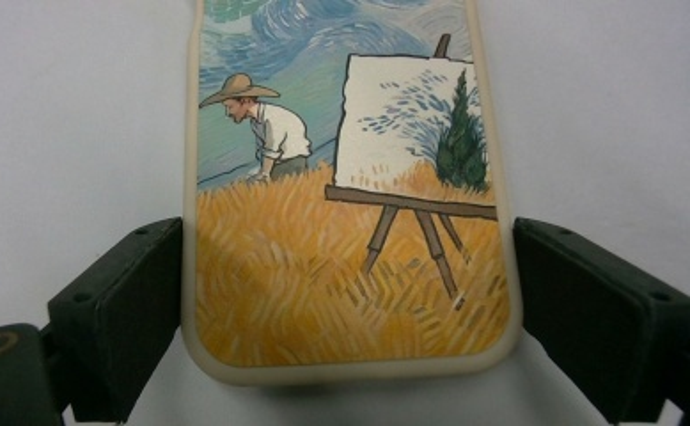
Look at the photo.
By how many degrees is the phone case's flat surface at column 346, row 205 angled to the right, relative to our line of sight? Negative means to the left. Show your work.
Normal (right, down, forward): [0.08, -0.16, -0.98]
Result: 5
